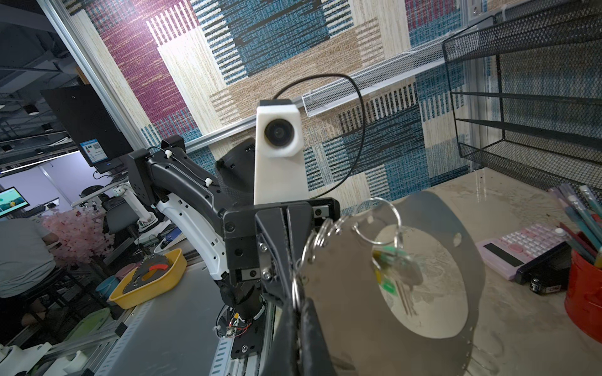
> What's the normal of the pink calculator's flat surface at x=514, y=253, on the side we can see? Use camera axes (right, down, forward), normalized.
[-0.34, -0.88, -0.33]
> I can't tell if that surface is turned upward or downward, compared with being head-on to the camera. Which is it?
Up.
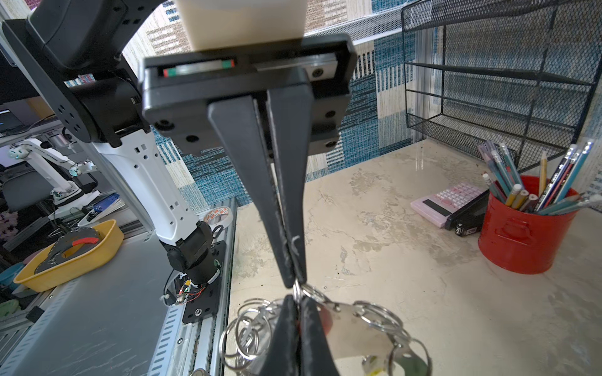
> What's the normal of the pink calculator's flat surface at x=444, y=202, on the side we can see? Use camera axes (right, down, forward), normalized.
[-0.25, -0.85, -0.46]
